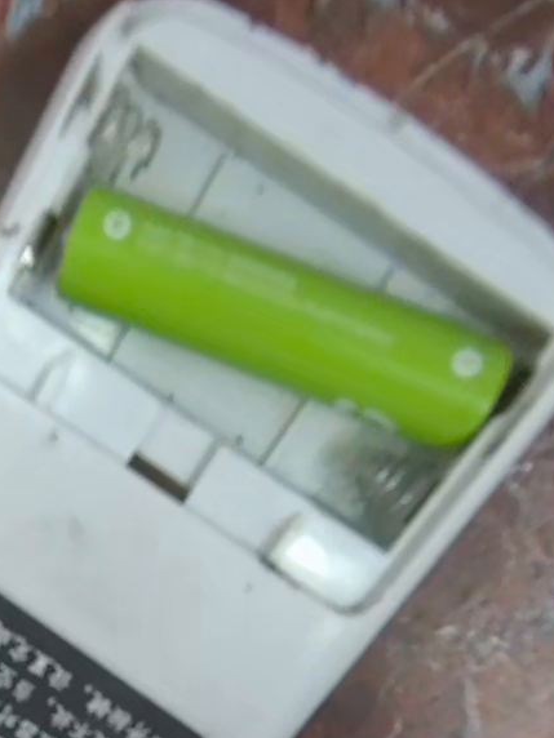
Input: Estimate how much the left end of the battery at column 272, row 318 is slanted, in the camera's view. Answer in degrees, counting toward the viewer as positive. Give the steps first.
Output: Ends: left column 64, row 235; right column 495, row 408
Axis, right to left (right, down, forward): [-0.92, -0.40, -0.05]
Result: 2
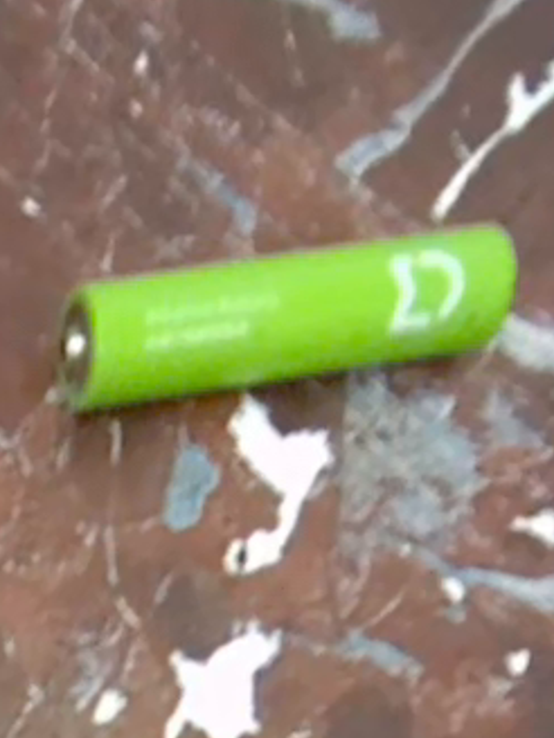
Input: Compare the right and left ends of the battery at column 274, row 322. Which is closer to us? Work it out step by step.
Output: Ends: left column 56, row 358; right column 515, row 281
Axis, right to left (right, down, forward): [-0.88, 0.06, -0.46]
Result: The left end
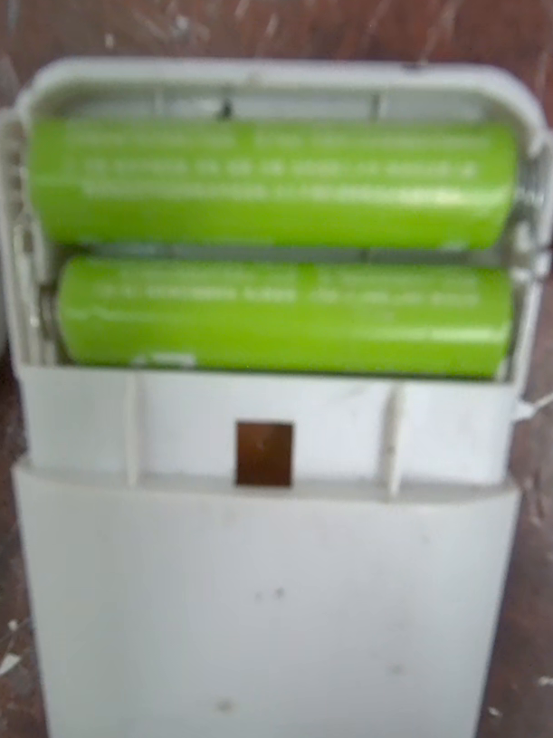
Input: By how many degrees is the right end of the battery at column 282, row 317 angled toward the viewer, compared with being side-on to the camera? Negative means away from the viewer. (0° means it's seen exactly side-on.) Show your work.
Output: Ends: right column 513, row 322; left column 56, row 313
Axis, left to right (right, down, forward): [0.99, 0.03, -0.11]
Result: 7
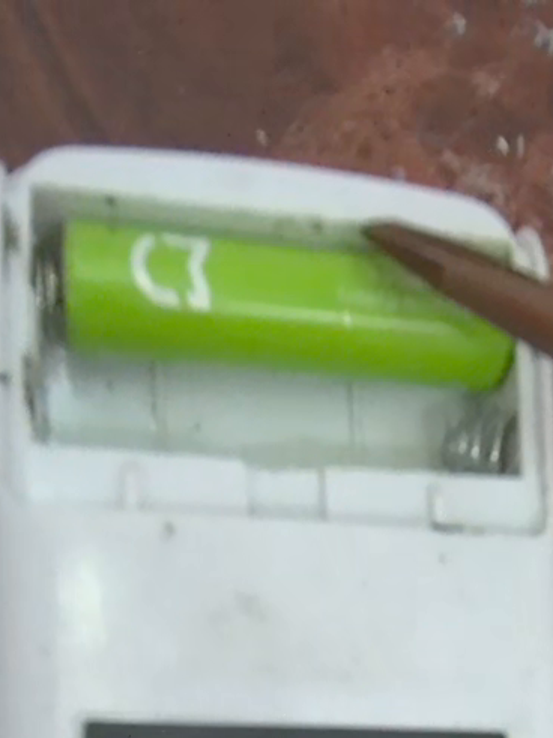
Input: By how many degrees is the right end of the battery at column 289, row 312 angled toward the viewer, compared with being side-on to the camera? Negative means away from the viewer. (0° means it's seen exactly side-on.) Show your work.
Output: Ends: right column 514, row 347; left column 56, row 276
Axis, left to right (right, down, forward): [0.99, 0.11, 0.10]
Result: -6
